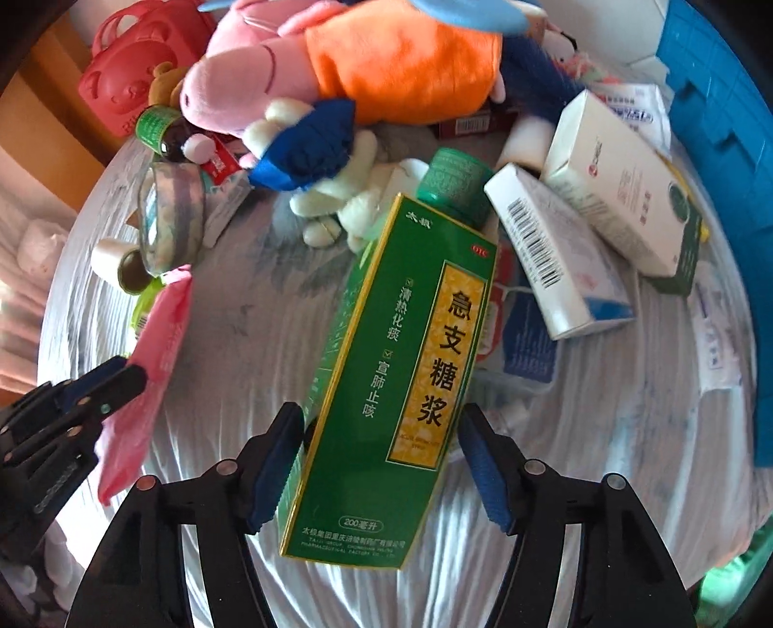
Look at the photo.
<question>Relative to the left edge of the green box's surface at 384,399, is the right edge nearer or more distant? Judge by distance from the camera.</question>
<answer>More distant.</answer>
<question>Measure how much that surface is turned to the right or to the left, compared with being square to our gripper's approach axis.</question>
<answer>Right by 15°.</answer>
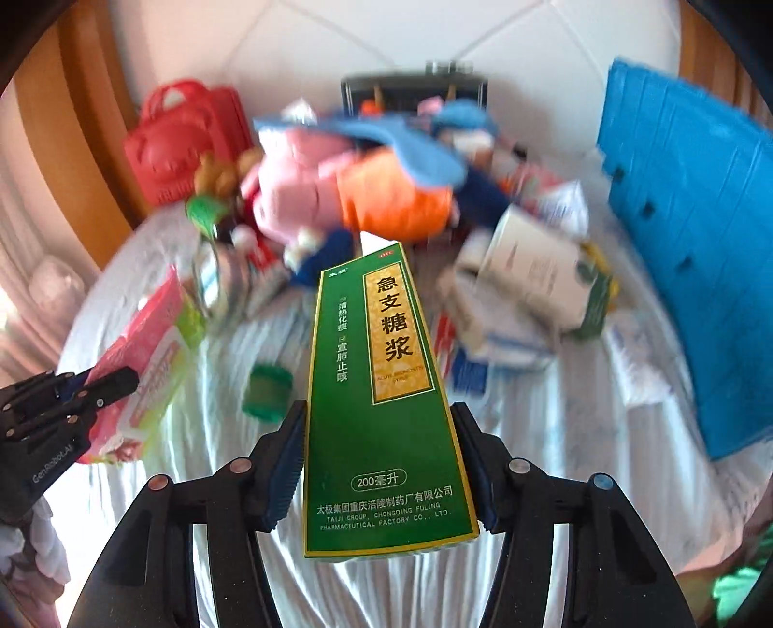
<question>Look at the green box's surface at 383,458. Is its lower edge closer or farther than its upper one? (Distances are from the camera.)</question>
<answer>Closer.</answer>
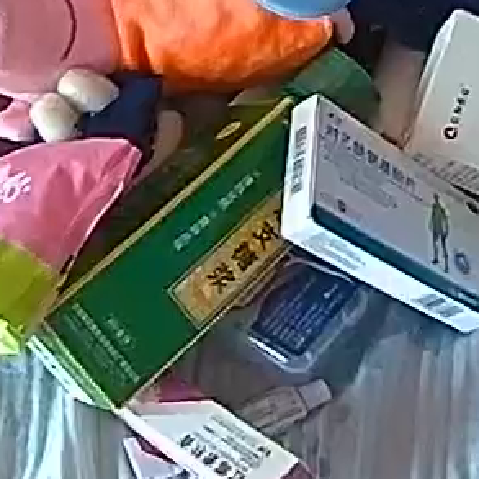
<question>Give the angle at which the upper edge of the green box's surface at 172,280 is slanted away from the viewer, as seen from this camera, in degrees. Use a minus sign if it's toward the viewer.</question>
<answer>1</answer>
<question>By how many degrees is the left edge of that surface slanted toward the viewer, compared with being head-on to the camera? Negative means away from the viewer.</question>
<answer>27</answer>
